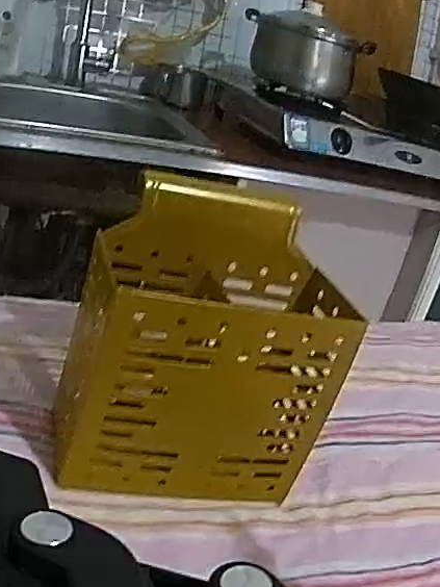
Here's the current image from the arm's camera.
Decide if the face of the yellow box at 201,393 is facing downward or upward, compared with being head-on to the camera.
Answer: down
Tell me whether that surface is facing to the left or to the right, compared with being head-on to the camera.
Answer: right
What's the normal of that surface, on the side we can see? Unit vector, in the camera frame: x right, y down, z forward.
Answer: x=0.28, y=0.46, z=-0.84
